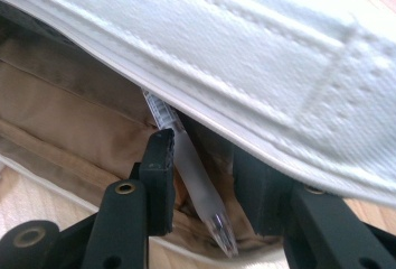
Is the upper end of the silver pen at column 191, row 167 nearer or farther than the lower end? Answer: Farther.
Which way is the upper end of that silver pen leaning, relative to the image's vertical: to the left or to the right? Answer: To the left.
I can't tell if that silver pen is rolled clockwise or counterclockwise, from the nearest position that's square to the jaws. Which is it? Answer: Counterclockwise.
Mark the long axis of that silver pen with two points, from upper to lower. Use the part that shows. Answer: column 152, row 86 and column 233, row 256
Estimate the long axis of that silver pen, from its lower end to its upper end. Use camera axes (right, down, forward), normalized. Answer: [-0.43, -0.83, 0.34]
